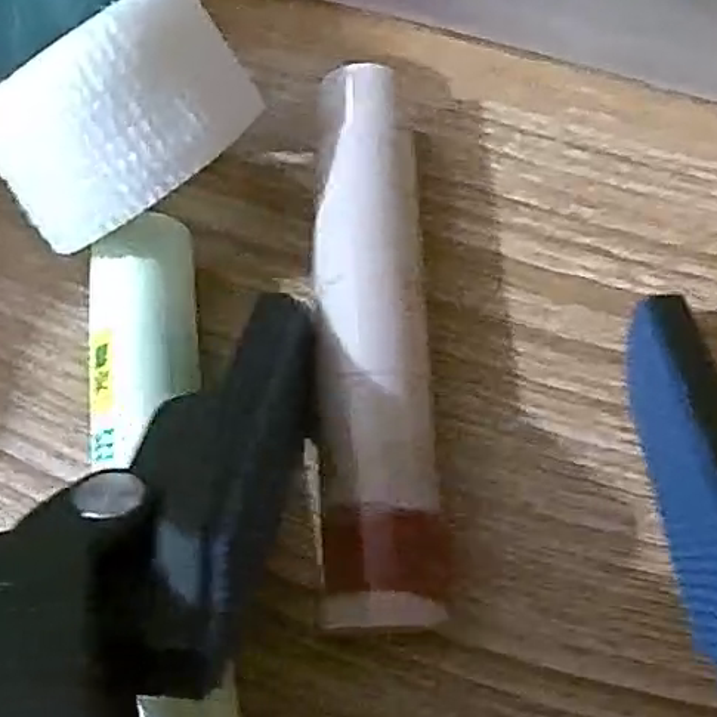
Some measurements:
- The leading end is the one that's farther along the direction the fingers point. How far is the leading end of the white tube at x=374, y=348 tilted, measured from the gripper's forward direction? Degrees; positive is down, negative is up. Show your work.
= Ends: upper x=367, y=64; lower x=386, y=629
Axis, lower to upper (right, down, forward): [-0.02, -0.94, 0.34]
Fingers: [0.10, -0.51, 0.85]
Result: -39
